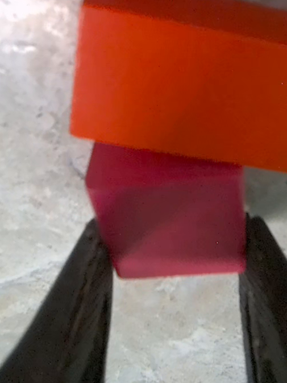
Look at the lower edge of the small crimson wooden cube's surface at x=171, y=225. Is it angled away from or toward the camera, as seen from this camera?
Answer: away
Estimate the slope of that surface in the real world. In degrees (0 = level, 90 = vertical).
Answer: 1°
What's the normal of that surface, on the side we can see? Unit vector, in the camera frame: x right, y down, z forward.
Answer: (-0.01, 0.76, -0.65)
